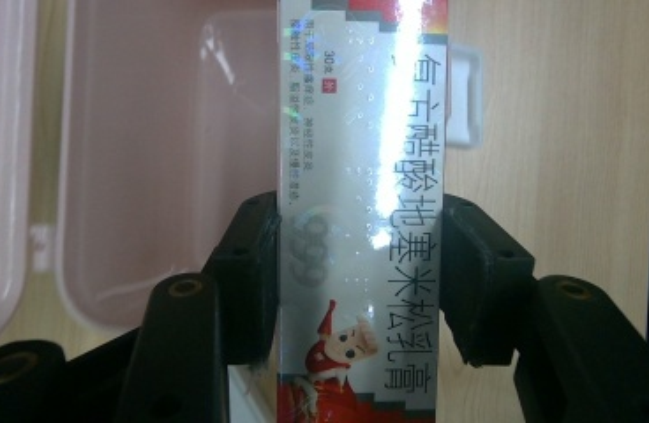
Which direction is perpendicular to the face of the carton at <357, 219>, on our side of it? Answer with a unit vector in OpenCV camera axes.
[0.00, 0.02, -1.00]

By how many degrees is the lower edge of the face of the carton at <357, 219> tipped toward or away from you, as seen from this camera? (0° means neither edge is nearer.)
3° away

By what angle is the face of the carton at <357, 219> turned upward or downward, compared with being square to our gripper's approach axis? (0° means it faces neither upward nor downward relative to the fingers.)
16° up

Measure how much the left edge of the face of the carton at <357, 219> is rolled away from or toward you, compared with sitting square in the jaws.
1° away

